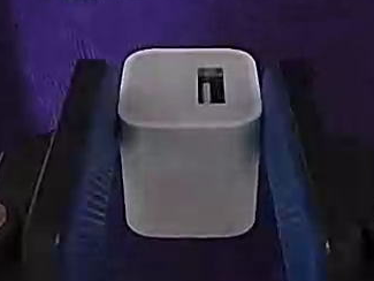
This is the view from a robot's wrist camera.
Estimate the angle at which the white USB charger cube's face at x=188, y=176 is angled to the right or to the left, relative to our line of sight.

Left by 1°

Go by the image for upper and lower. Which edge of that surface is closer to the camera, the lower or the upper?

Upper

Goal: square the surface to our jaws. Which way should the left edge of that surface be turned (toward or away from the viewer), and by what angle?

Turn it toward the viewer by 1°

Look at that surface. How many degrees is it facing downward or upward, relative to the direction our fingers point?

Down by 12°

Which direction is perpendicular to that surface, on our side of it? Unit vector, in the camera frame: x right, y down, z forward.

[-0.01, 0.73, -0.68]

